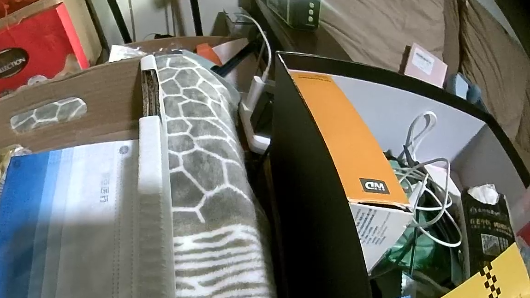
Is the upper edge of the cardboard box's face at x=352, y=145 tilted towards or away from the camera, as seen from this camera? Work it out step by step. Normal (right, down, forward): x=0.12, y=-0.79, z=-0.60
Result: away
